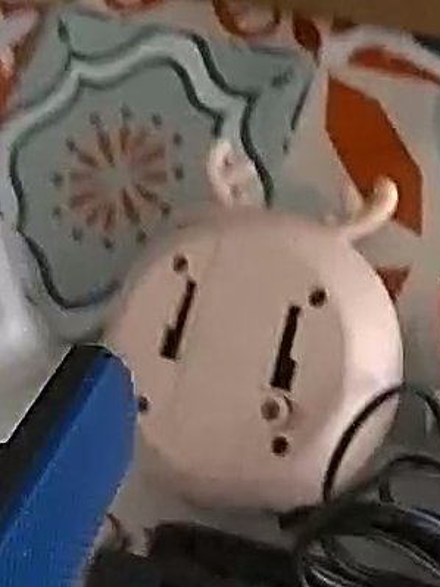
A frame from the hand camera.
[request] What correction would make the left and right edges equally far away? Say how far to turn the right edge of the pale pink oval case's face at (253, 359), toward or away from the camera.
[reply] turn it 16° away from the camera
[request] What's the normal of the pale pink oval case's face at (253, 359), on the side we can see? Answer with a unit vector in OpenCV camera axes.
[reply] [-0.30, -0.20, -0.93]
